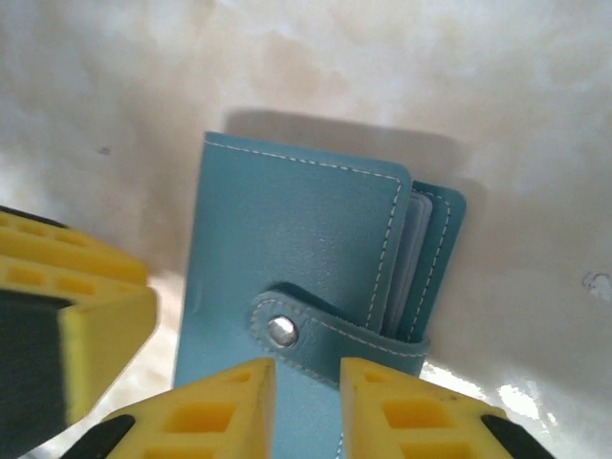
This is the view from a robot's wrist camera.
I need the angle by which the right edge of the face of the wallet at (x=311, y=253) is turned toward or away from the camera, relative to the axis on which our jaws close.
Toward by 27 degrees.
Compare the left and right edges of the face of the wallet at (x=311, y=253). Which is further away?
Left.
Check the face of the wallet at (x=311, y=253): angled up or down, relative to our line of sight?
Down.
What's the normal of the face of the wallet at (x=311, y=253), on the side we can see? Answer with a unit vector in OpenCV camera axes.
x=-0.45, y=0.13, z=-0.88
